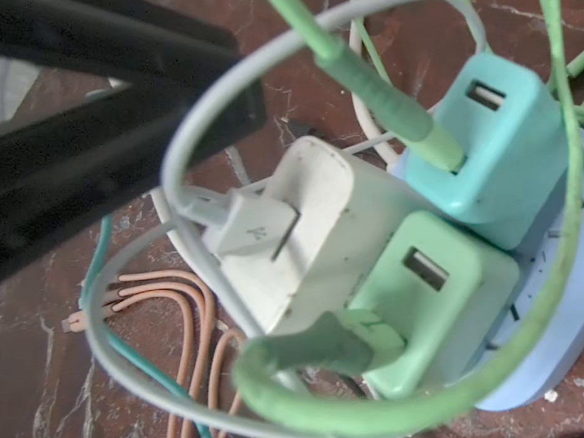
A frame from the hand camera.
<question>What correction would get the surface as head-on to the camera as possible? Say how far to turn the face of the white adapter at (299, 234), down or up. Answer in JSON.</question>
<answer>{"turn": "down", "degrees": 13}</answer>
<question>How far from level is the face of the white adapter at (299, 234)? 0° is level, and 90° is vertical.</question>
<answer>3°</answer>
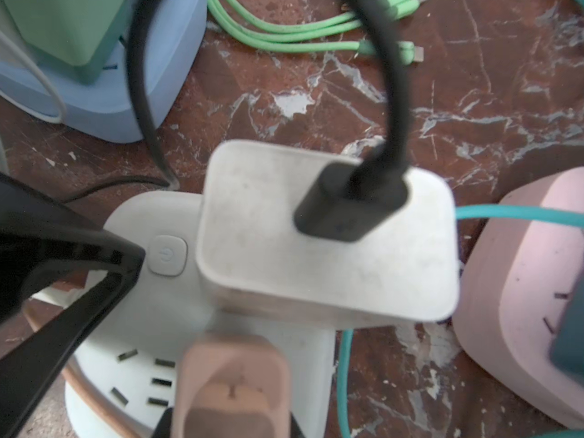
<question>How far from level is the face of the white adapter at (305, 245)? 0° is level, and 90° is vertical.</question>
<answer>9°</answer>
